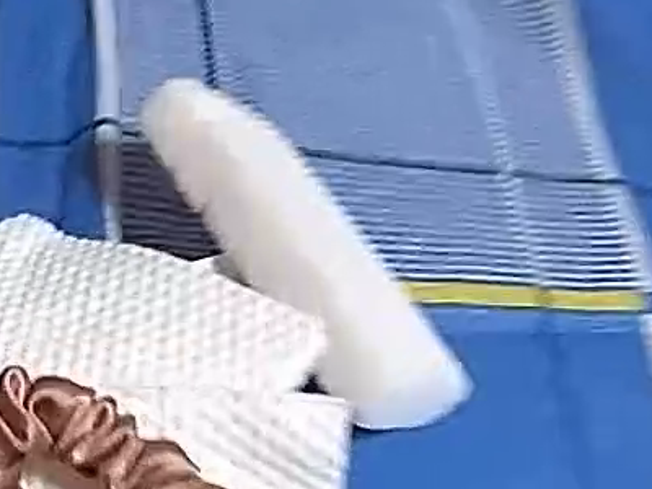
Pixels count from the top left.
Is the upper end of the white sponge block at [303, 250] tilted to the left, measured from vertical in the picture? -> yes
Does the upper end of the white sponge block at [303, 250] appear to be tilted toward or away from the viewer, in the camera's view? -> away
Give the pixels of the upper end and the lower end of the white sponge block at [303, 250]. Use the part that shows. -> [166, 81] and [436, 423]
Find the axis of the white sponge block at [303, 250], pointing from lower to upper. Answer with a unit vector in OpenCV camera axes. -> (-0.61, -0.77, 0.17)
